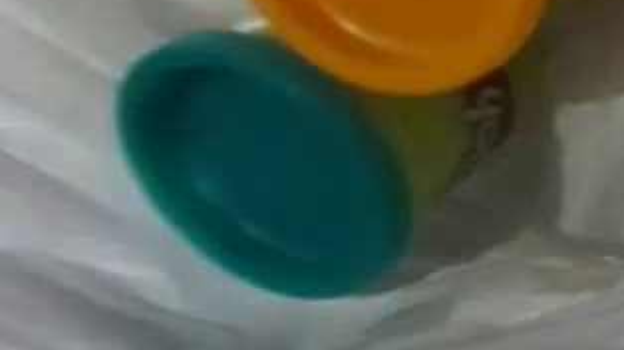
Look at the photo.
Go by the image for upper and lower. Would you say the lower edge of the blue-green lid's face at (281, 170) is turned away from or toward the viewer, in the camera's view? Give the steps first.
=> Normal (right, down, forward): [-0.71, 0.40, -0.58]
Result: Away
